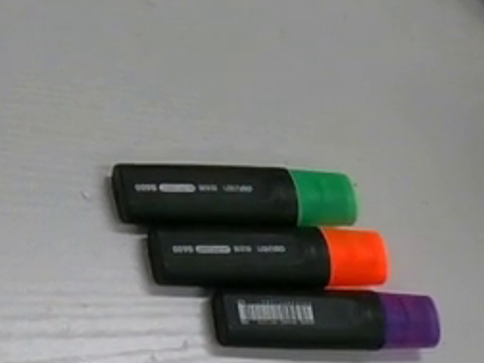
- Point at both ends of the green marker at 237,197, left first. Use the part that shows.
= 113,195 and 356,198
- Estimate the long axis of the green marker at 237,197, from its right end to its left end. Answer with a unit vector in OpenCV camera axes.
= [-0.91, 0.00, -0.43]
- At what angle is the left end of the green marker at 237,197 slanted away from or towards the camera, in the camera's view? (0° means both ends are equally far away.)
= 25° towards
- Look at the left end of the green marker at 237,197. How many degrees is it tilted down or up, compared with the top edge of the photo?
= 1° up
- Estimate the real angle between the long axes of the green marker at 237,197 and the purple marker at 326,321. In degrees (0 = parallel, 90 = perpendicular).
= 5°
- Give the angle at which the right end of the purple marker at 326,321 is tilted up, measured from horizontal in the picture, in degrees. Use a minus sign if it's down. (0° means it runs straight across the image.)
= 0
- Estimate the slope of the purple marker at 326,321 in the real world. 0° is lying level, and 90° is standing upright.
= 4°
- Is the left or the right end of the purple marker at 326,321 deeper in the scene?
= Right
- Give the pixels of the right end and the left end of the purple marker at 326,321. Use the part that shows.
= 439,322 and 212,320
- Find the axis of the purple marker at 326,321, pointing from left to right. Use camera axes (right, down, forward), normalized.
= [0.92, 0.08, 0.38]
